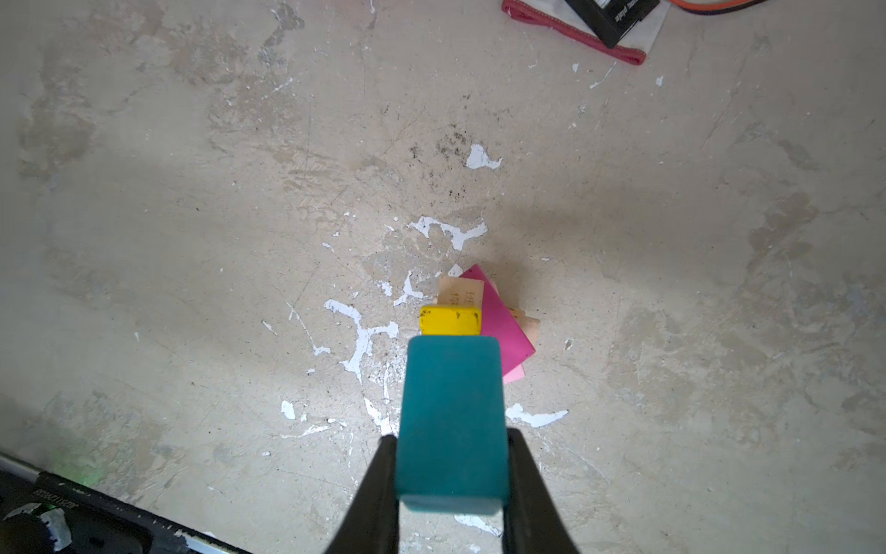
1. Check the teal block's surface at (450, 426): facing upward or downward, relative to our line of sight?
up
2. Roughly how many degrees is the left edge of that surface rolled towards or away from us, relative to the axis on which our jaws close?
away by 2°
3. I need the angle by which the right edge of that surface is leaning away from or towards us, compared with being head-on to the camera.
towards by 1°
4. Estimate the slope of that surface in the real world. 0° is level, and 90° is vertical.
37°
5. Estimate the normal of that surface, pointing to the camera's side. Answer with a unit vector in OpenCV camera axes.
[-0.03, -0.62, -0.78]
